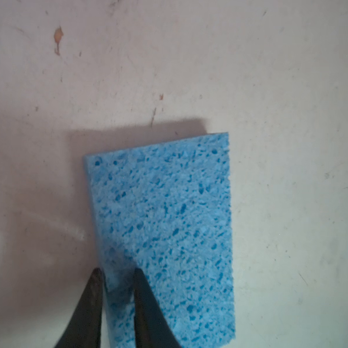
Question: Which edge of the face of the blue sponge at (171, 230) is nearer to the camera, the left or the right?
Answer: The left edge.

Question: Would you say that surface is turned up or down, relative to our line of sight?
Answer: Down.

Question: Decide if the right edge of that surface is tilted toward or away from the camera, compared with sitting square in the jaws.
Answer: Away from the camera.

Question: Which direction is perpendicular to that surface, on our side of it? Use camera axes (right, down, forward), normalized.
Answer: [0.56, 0.13, -0.82]

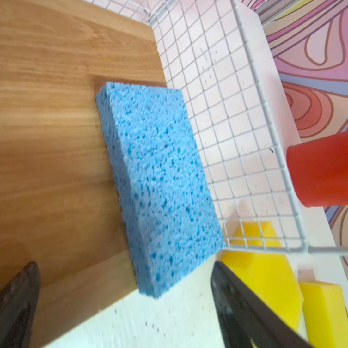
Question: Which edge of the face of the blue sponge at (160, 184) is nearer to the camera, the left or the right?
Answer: The left edge.

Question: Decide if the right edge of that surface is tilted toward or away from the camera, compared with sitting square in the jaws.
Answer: Away from the camera.

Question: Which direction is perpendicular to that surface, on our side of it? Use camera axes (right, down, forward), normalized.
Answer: [0.74, -0.18, -0.65]

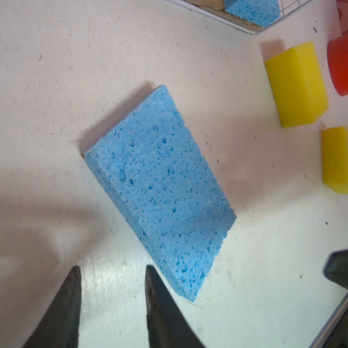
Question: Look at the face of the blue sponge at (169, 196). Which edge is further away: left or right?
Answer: The right edge.

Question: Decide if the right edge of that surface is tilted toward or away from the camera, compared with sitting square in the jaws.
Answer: Away from the camera.

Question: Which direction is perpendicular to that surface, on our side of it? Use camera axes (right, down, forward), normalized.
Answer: [0.71, -0.07, -0.70]

